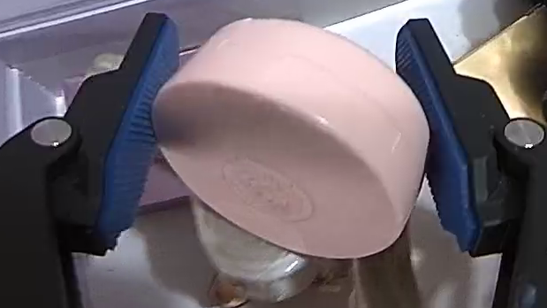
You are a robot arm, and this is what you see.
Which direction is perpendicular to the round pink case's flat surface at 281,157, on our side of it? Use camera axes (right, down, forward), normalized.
(-0.39, 0.75, -0.54)

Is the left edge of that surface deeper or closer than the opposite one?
Deeper

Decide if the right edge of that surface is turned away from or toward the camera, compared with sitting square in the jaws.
Toward

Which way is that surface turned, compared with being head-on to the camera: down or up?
Down

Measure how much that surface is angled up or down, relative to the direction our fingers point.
Down by 11 degrees

